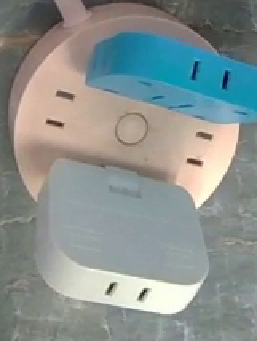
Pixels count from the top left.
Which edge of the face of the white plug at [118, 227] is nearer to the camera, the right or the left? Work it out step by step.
Normal (right, down, forward): x=0.39, y=-0.70, z=-0.60
Result: left
